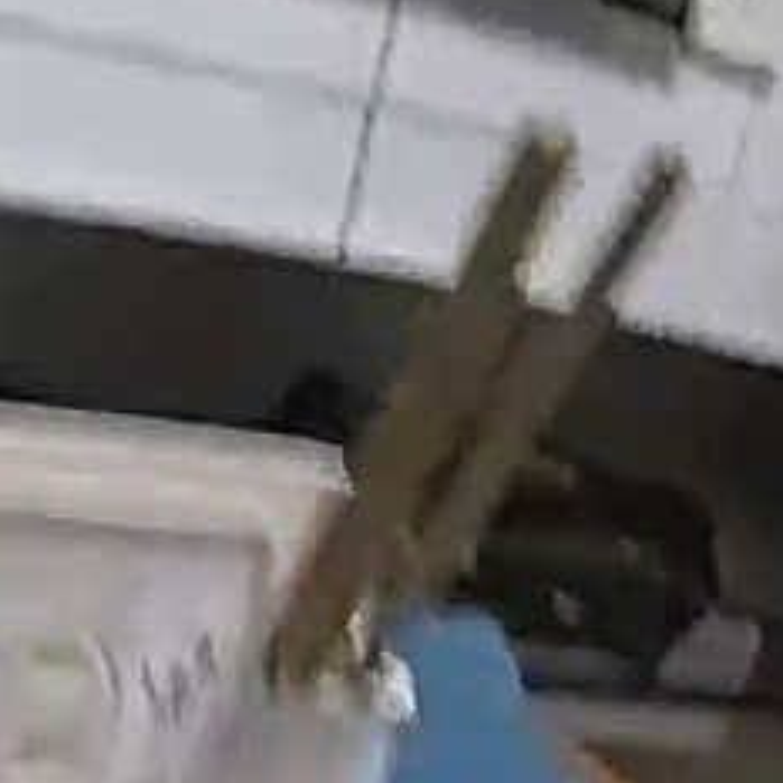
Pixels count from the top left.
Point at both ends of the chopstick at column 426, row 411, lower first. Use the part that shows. column 285, row 690 and column 561, row 133
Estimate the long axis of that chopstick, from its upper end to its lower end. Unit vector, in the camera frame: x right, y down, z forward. x=-0.38, y=0.77, z=0.52
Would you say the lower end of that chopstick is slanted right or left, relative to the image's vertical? left
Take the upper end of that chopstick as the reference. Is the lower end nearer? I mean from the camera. nope
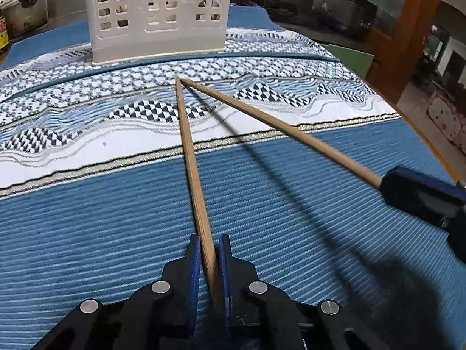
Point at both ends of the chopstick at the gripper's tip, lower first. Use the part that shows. column 219, row 308 and column 176, row 77
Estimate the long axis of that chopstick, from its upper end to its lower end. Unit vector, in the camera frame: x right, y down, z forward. x=0.24, y=0.77, z=-0.60
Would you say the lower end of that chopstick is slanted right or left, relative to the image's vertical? right
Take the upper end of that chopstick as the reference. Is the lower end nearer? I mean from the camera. yep
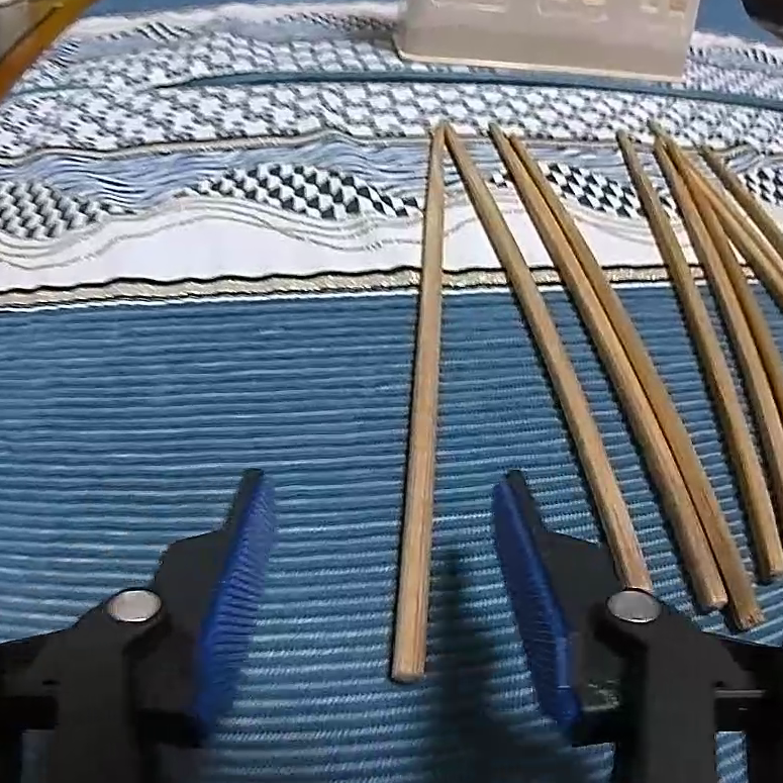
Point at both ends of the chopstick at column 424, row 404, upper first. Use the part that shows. column 437, row 124 and column 405, row 682
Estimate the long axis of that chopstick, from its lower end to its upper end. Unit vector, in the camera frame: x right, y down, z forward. x=0.08, y=-0.78, z=0.62
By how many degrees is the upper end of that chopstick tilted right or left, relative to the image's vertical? right by 3°
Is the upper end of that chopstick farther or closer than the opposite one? farther
